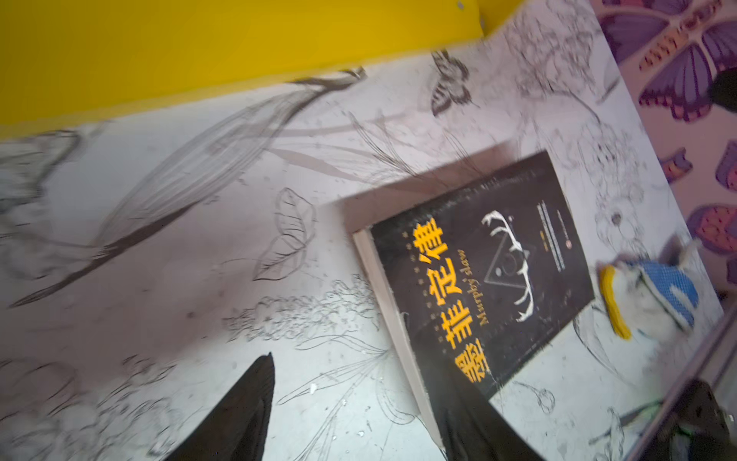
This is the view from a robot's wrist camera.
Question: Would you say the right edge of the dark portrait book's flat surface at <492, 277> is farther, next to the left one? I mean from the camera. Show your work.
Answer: Normal (right, down, forward): x=0.42, y=-0.10, z=-0.90
Result: yes

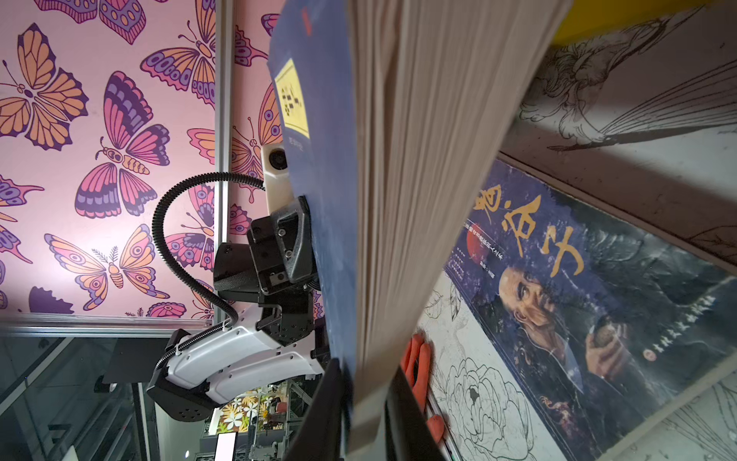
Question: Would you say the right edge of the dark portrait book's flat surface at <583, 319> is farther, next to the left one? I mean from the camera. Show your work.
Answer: Normal (right, down, forward): x=-0.96, y=-0.03, z=-0.27
Result: no

